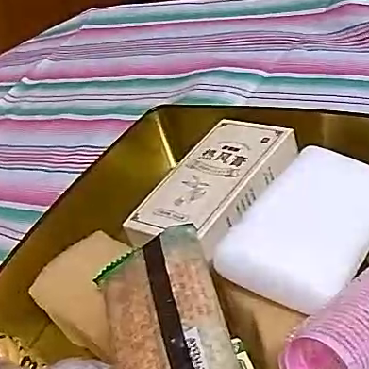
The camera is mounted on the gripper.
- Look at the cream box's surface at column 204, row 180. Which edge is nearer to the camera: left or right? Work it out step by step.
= Normal (right, down, forward): (-0.30, -0.76, -0.58)
Result: the right edge
